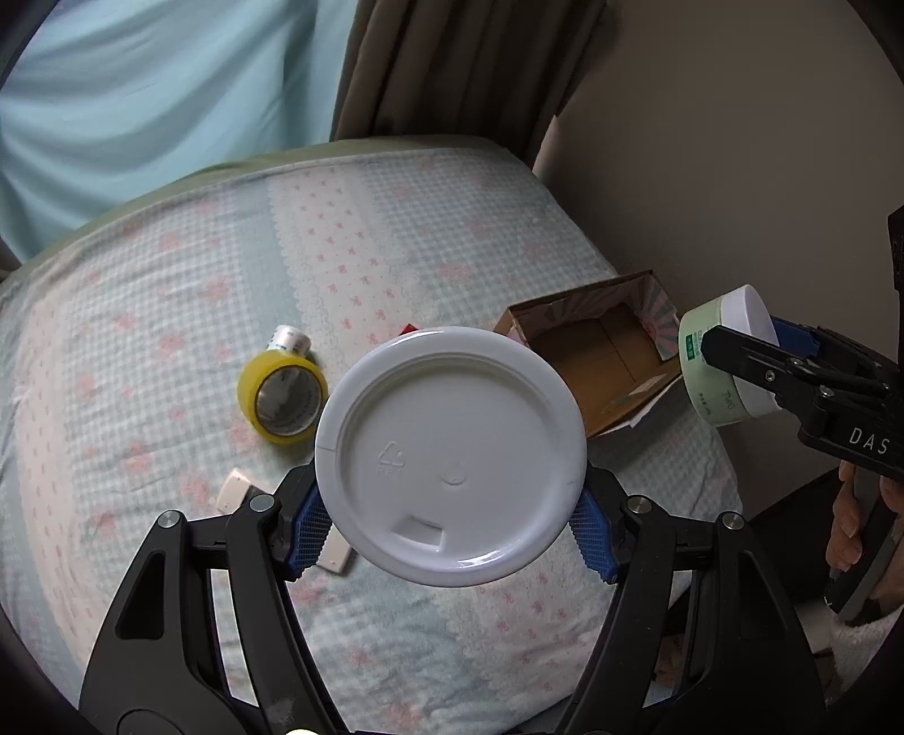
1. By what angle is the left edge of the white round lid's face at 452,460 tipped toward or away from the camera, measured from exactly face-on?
toward by 2°
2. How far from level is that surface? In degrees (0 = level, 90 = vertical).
20°
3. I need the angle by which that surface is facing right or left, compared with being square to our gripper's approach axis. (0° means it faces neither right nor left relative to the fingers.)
right by 1°
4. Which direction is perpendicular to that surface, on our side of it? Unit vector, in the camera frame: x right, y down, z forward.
x=0.03, y=-0.17, z=-0.99
